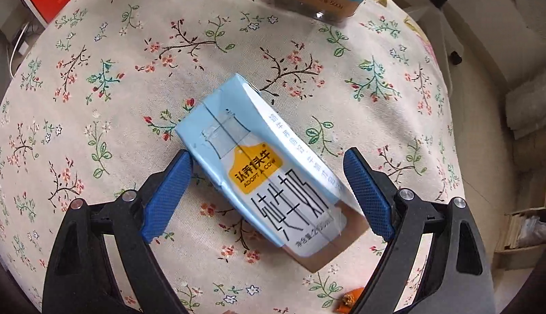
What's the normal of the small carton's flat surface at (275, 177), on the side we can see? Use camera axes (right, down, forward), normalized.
x=0.11, y=-0.05, z=-0.99
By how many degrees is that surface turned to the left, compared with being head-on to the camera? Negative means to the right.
-7
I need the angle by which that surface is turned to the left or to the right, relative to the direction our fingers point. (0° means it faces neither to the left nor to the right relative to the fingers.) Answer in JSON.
{"direction": "right", "degrees": 5}
